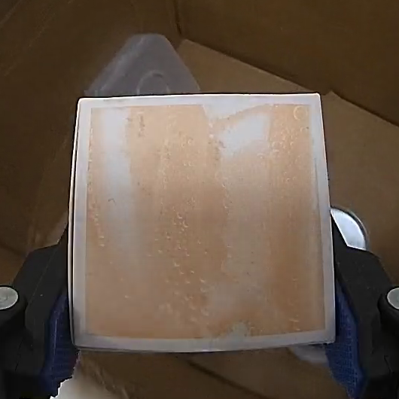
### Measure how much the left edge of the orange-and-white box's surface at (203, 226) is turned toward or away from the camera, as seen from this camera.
Away by 2°.

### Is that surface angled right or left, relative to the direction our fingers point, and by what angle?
Left by 4°.

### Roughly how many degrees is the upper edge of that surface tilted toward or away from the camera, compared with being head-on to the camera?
Away by 3°.

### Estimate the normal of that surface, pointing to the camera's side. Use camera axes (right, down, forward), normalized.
[-0.04, -0.11, -0.99]

